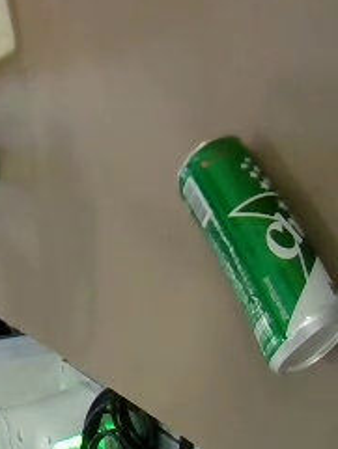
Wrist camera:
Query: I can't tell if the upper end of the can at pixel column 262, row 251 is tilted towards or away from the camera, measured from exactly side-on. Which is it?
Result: Away.
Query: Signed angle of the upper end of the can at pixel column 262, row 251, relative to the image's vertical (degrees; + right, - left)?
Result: -29
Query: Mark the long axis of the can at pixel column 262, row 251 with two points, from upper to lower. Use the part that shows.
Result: column 199, row 146 and column 316, row 361
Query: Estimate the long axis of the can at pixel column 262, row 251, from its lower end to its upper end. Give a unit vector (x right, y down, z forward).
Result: [-0.41, -0.74, 0.53]
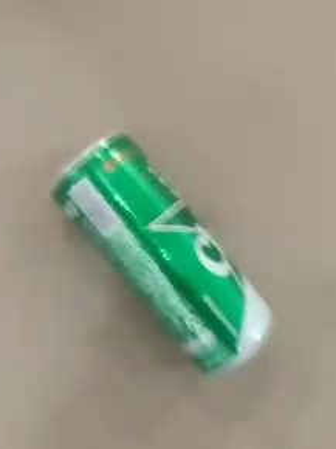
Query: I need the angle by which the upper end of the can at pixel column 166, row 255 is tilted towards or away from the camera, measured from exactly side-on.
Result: Towards by 3 degrees.
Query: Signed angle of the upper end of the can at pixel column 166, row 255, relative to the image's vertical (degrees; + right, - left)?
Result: -40
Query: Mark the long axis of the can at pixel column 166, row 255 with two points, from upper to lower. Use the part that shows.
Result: column 81, row 153 and column 251, row 358
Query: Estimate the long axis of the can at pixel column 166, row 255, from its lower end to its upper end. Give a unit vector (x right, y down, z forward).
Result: [-0.63, -0.77, -0.01]
